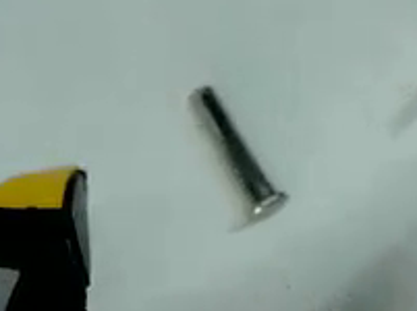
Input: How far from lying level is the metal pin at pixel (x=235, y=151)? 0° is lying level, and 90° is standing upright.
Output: 1 deg.
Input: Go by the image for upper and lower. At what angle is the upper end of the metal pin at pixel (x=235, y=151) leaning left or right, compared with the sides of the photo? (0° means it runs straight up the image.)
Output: Left by 30 deg.
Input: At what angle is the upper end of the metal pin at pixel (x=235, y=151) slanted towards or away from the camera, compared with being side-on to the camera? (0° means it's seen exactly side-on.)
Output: Away from the camera by 14 deg.
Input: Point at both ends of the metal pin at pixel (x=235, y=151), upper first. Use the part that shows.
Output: (x=200, y=87) and (x=272, y=213)
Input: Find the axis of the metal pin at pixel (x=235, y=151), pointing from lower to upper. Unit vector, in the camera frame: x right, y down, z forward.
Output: [-0.44, -0.86, 0.26]
